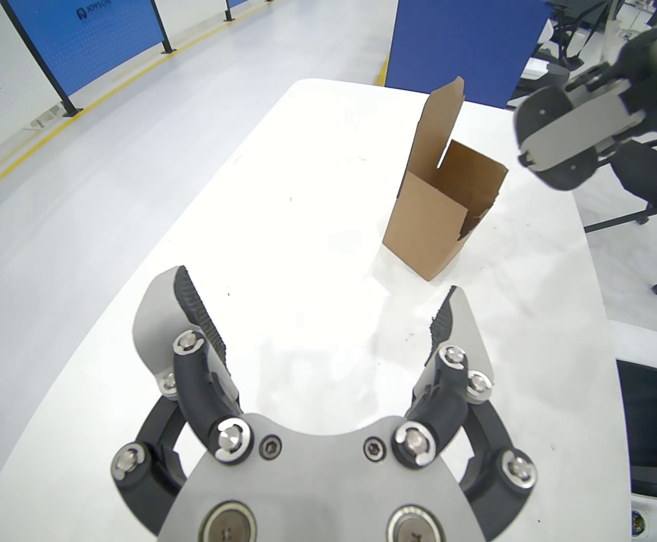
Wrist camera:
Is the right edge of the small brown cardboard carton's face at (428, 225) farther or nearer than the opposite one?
Nearer
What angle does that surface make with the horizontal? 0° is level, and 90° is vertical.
88°
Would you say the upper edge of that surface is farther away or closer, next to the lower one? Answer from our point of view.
Closer
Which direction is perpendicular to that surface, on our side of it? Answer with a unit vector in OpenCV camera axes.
(-0.76, 0.53, -0.39)
